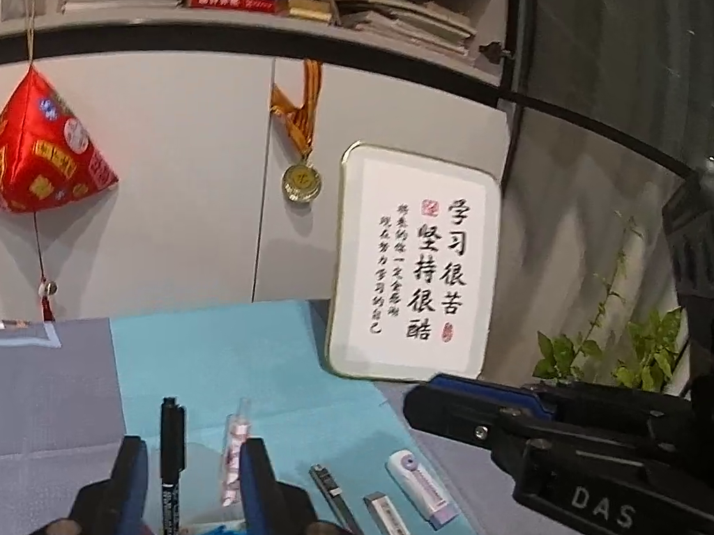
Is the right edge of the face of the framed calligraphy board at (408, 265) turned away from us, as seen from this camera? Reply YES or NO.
YES
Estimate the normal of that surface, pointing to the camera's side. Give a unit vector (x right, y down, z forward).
x=0.28, y=0.02, z=-0.96
